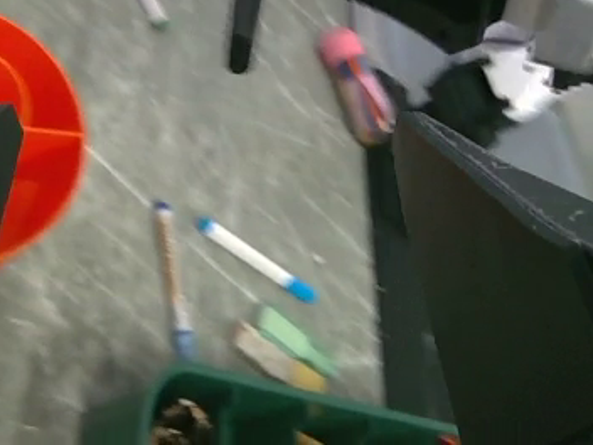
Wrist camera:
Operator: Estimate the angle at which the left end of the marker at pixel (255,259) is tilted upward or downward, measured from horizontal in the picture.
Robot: up by 34 deg
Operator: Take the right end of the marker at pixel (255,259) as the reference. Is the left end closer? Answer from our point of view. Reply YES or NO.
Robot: YES
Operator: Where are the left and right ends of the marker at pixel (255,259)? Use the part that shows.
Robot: (198,220) and (315,299)
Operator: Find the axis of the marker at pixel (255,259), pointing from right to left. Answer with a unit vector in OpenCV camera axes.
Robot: [-0.71, -0.49, -0.51]
